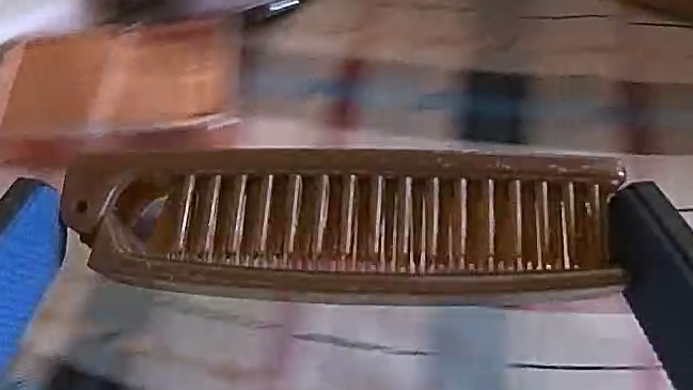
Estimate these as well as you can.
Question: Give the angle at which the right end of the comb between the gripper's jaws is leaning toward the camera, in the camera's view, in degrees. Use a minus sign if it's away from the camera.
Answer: 3

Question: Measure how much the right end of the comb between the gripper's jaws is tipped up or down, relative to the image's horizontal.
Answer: 0°

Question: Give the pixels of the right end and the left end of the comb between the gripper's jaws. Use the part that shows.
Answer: x=625, y=212 and x=62, y=217

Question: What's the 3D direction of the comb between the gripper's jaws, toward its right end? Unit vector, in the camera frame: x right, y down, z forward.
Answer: x=1.00, y=-0.01, z=-0.03

